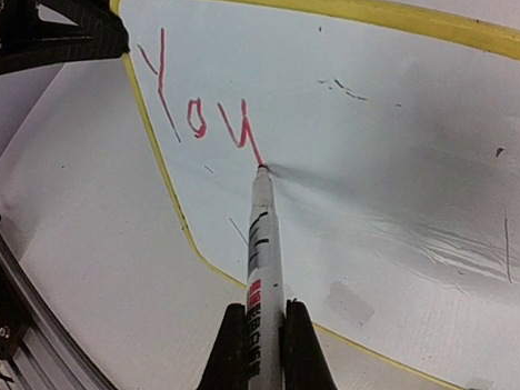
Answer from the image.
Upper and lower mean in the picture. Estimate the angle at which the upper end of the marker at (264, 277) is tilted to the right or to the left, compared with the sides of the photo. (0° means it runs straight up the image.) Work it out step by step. Ends: upper (263, 166); lower (265, 389)
Result: 0°
